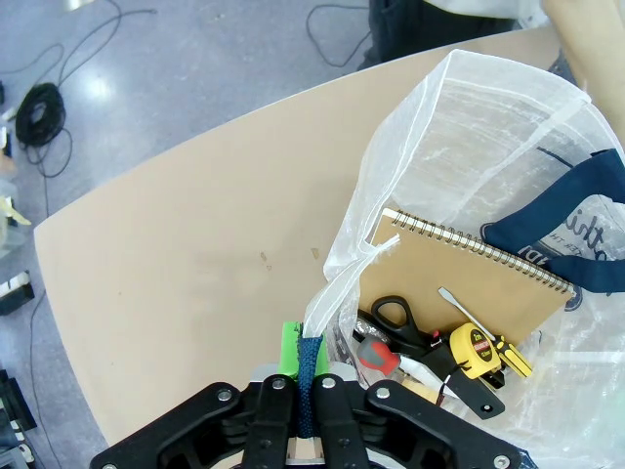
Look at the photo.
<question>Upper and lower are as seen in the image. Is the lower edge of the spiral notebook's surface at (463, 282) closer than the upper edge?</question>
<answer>Nope</answer>
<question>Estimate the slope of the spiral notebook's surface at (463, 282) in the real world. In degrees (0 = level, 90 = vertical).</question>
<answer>42°</answer>
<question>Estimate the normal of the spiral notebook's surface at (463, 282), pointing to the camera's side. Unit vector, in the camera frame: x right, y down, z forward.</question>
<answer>[-0.30, 0.51, -0.80]</answer>
